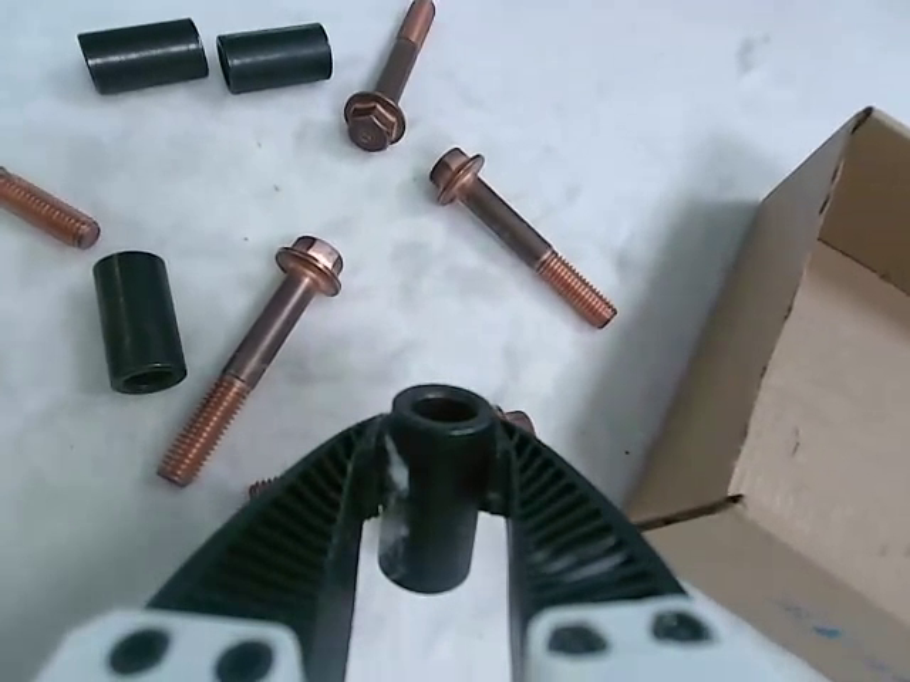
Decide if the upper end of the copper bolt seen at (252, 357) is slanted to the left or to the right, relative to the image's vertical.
Right.
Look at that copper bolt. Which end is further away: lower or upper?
Upper.
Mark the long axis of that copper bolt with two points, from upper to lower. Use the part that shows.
(327, 243) and (170, 481)
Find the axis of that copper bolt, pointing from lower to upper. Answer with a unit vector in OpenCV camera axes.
(0.43, -0.83, 0.37)
